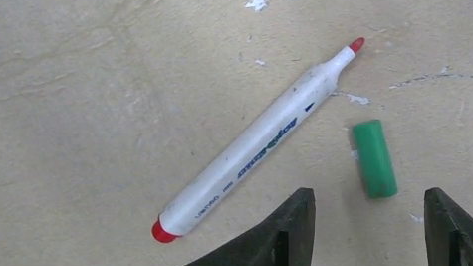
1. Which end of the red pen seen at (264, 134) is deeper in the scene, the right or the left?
the left end
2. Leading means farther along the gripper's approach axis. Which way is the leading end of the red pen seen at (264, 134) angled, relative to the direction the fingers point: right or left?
right
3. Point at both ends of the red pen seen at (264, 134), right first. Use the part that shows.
(363, 37) and (158, 241)
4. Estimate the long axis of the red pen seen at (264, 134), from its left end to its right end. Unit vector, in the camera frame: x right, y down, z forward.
(0.67, -0.70, -0.23)
